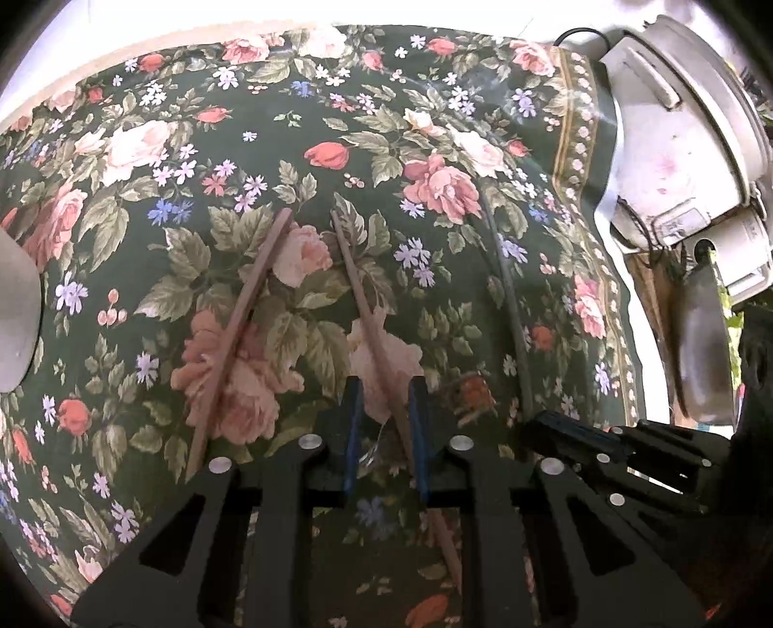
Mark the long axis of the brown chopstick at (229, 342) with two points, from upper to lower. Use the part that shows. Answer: (290, 209) and (191, 483)
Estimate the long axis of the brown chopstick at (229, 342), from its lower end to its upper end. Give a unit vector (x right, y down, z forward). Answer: x=0.24, y=-0.90, z=0.36
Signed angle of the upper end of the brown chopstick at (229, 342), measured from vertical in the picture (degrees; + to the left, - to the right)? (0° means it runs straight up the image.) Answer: -20
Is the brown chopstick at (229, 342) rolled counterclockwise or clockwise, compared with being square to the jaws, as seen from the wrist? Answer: CW
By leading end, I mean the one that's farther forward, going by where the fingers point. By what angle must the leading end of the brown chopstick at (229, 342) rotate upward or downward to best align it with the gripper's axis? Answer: turn it 53 deg down
